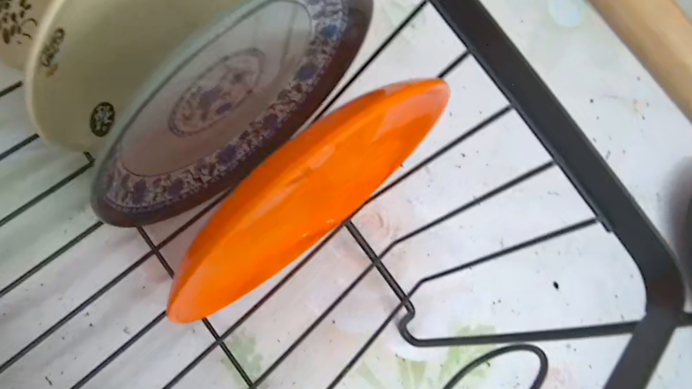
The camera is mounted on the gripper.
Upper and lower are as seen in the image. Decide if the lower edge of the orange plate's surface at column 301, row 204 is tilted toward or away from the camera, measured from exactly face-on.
Away.
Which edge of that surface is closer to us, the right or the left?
Left.
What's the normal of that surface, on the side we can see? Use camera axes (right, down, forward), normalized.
x=0.63, y=0.74, z=-0.23
